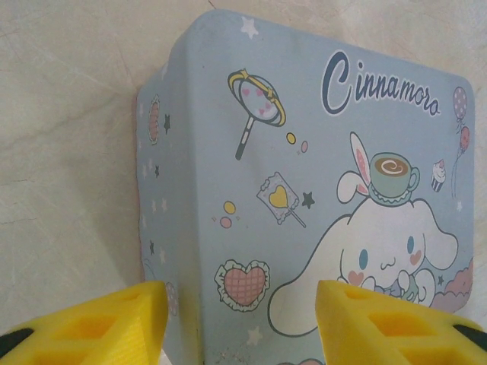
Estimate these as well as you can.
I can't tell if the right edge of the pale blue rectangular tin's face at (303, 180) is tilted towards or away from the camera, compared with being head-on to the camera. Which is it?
away
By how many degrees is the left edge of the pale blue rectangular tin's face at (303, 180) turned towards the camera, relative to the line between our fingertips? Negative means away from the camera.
32
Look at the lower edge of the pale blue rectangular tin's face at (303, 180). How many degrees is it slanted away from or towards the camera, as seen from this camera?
2° away
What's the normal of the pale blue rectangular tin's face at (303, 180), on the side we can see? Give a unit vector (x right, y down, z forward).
[0.55, 0.03, -0.84]
